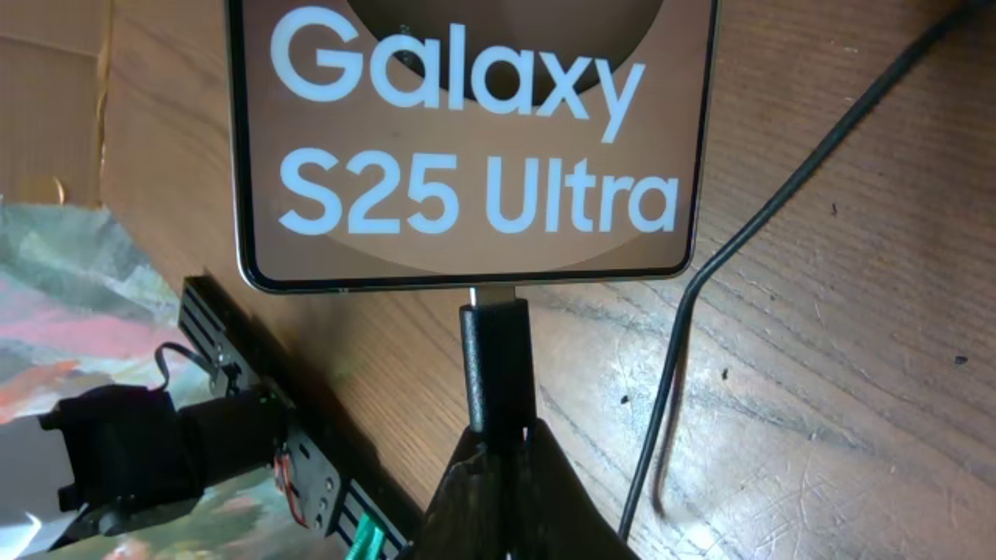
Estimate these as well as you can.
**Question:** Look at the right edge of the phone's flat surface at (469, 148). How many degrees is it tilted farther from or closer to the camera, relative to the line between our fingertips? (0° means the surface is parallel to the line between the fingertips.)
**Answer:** 18° farther from the camera

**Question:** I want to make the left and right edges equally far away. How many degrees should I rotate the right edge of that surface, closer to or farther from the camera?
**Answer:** turn it 15° closer to the camera

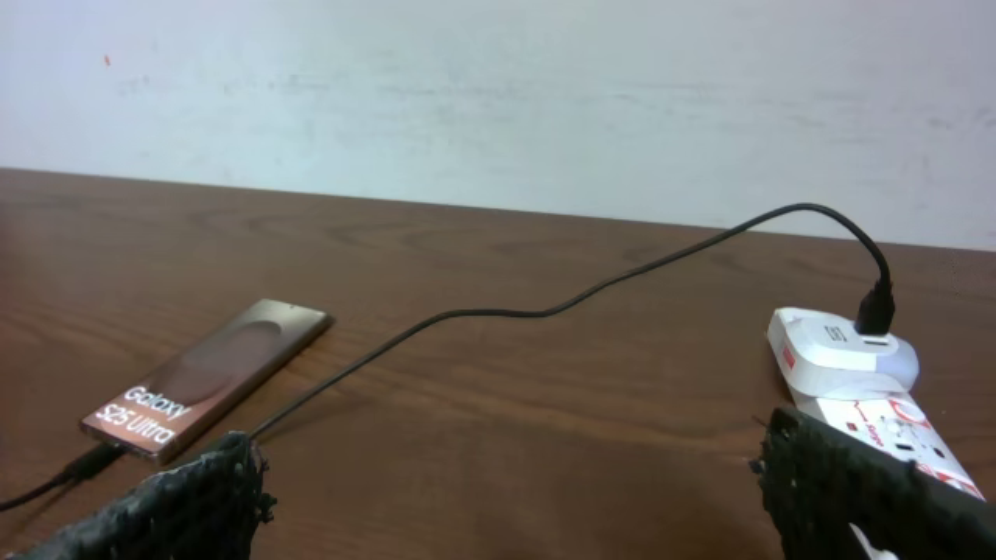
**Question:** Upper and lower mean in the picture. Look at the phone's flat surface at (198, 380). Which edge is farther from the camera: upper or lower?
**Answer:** the upper edge

